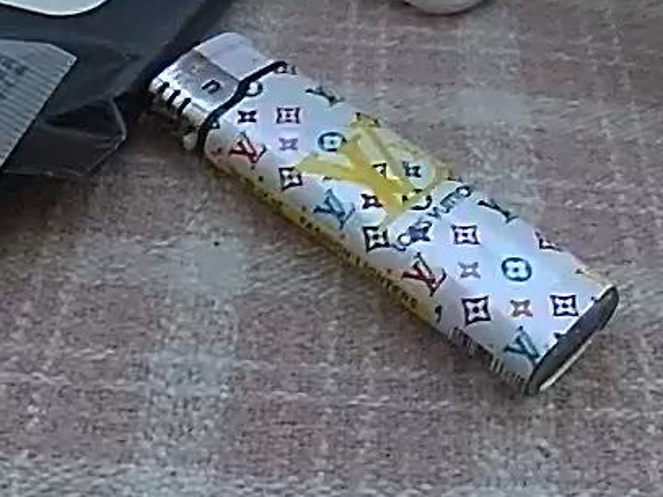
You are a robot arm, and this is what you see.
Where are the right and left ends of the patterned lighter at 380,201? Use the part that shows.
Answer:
585,353 and 170,56
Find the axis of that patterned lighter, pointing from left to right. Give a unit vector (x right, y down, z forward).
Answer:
x=0.72, y=0.55, z=-0.44
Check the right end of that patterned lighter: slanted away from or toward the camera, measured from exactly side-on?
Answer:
Toward
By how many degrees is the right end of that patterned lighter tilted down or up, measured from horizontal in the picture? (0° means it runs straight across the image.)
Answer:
36° down
